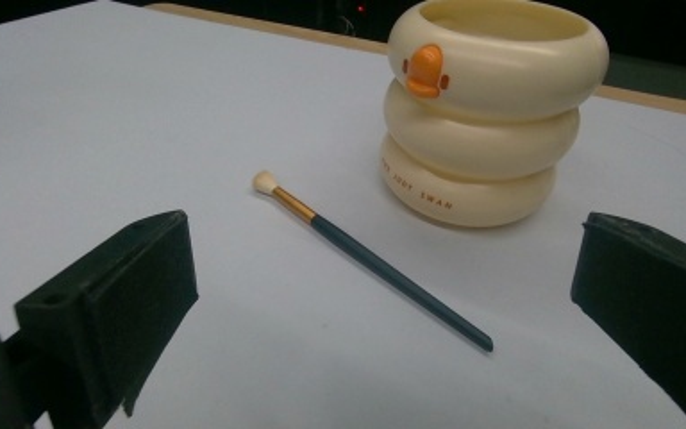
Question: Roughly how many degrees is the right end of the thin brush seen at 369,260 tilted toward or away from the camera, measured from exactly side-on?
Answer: 26° toward

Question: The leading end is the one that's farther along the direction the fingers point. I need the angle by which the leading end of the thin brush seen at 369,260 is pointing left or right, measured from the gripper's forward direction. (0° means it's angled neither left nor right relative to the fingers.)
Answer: 50° left

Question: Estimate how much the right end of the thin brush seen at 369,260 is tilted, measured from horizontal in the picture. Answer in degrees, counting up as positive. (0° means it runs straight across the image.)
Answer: -36

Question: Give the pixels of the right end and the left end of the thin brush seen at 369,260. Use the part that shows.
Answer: 493,349 and 255,177

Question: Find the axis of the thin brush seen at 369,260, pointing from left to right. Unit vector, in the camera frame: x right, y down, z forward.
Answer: (0.72, 0.49, -0.49)

